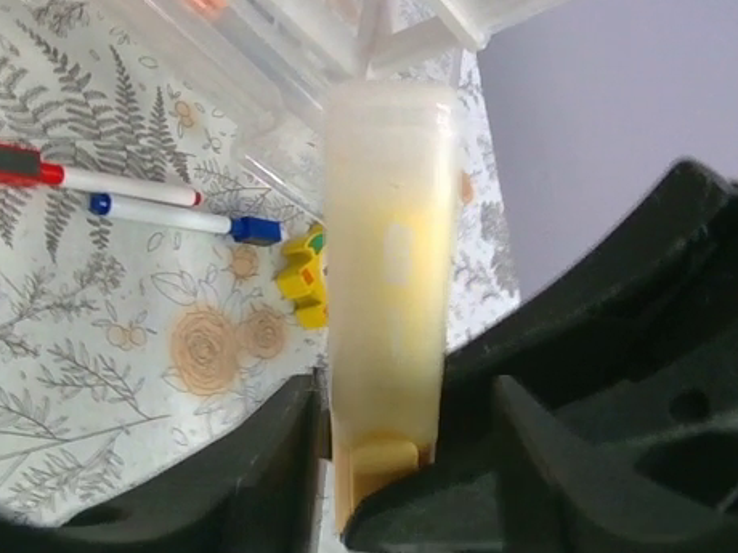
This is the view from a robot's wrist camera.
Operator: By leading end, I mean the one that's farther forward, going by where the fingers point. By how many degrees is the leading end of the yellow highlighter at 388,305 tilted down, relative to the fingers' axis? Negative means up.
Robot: -71
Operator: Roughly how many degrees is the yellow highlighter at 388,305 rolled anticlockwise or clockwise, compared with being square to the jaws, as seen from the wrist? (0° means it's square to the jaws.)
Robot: clockwise by 3°
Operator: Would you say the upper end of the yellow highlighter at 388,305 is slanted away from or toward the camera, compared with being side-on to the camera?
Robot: toward
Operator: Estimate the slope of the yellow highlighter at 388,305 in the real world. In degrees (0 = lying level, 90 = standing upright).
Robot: 29°
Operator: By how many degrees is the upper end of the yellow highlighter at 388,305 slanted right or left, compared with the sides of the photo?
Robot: right by 2°
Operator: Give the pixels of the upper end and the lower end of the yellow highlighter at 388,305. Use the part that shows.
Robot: 397,82 and 380,530
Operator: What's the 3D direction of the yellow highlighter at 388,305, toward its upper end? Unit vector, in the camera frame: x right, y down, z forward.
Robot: [0.02, -0.87, -0.50]
